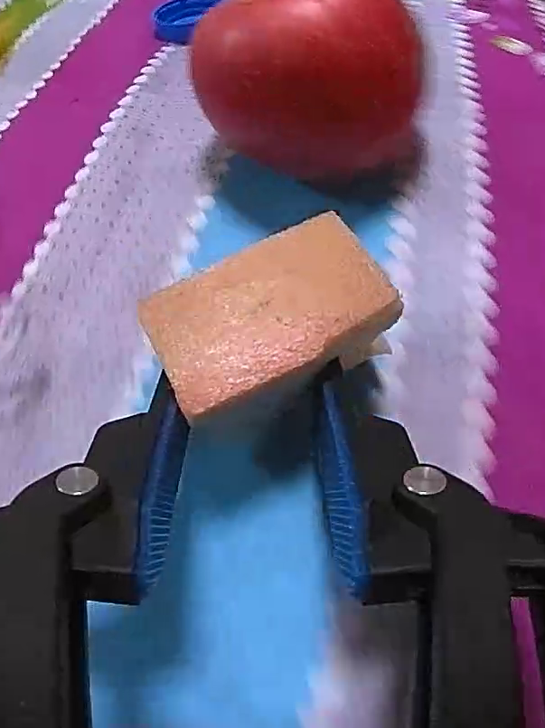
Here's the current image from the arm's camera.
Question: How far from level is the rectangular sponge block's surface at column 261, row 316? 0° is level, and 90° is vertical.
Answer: 4 degrees

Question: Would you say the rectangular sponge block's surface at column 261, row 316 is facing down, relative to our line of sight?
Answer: no

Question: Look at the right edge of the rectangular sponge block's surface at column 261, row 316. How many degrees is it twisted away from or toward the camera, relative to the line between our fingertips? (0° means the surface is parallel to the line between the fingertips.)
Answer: toward by 4 degrees

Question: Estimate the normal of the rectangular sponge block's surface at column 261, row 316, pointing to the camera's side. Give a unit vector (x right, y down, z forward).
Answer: (-0.03, -0.50, -0.86)

